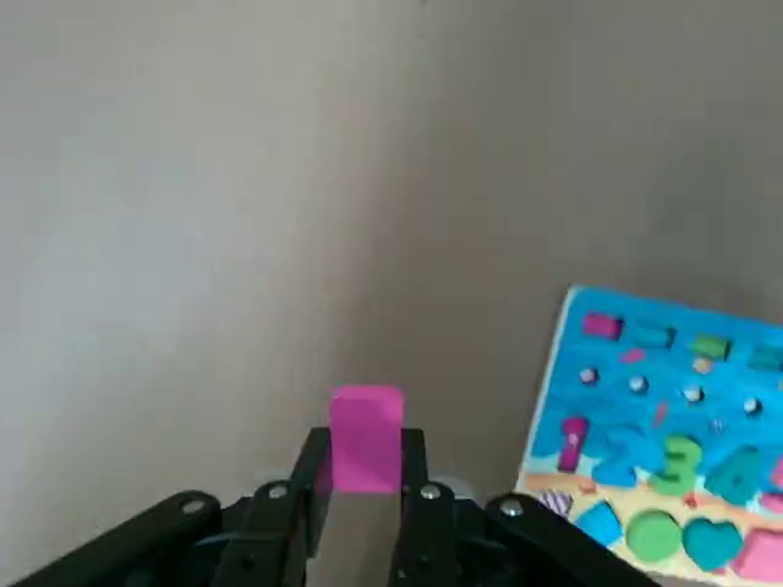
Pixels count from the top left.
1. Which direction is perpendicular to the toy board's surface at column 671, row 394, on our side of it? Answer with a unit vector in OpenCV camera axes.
[0.02, 0.13, -0.99]
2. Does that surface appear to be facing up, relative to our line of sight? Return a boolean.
false
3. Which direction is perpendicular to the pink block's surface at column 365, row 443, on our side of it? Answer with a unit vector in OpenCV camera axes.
[0.03, 0.07, -1.00]
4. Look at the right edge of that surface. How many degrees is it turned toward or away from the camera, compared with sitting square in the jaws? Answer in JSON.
{"direction": "away", "degrees": 3}
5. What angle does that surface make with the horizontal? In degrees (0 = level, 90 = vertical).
4 deg
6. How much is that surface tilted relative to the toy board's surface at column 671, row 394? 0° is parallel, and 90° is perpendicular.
4 deg
